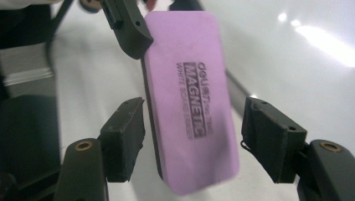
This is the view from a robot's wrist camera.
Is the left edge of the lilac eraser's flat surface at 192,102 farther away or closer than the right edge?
Closer.

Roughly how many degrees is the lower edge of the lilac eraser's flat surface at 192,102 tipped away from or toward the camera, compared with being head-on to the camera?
Toward by 5 degrees.

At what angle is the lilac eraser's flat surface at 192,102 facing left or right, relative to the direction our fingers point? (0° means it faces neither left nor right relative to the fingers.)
Right by 18 degrees.

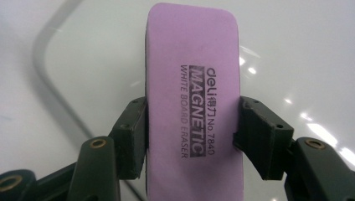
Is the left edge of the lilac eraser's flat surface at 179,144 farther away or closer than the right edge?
Closer.

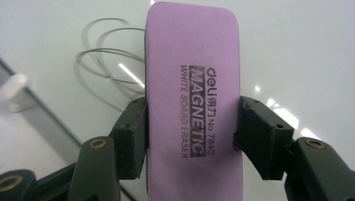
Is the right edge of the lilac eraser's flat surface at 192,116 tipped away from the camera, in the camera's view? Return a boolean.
True

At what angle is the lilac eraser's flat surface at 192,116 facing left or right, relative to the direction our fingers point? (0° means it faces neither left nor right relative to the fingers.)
Right by 7 degrees.

